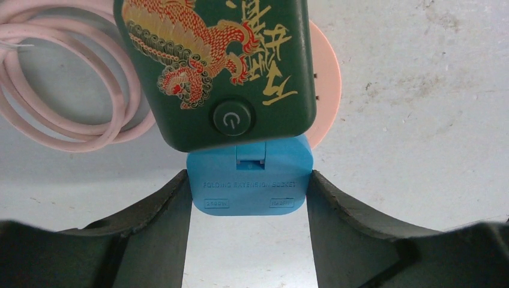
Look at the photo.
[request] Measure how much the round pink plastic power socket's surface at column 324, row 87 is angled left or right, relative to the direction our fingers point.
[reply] 2° right
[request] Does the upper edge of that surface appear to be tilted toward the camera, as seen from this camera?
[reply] yes
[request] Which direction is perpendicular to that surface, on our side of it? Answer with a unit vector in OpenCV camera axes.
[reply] [0.02, 0.49, -0.87]
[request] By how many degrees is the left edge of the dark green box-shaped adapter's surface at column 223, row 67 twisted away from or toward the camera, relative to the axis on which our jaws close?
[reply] 2° away
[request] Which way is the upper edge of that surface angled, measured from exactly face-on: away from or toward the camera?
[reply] toward
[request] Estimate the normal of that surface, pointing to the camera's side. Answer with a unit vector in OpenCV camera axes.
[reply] [-0.04, 0.49, -0.87]
